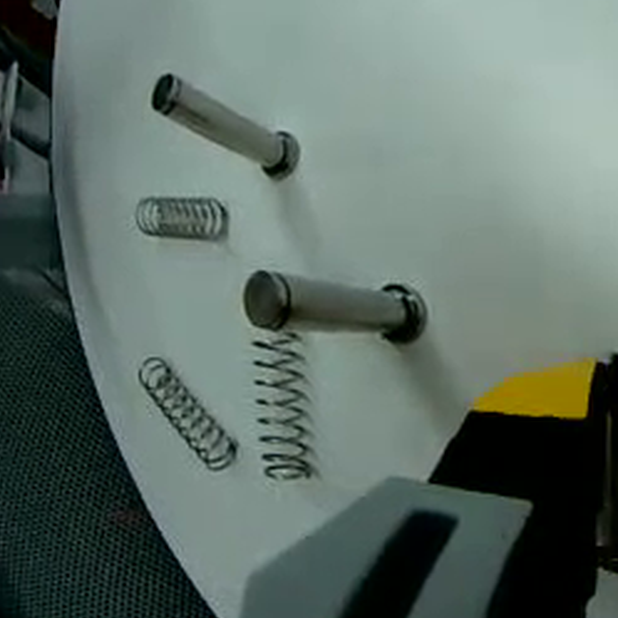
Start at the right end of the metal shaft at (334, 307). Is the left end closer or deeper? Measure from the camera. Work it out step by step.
Ends: left (244, 296); right (425, 314)
Axis, right to left (right, down, forward): (-0.64, -0.03, -0.77)
Result: closer

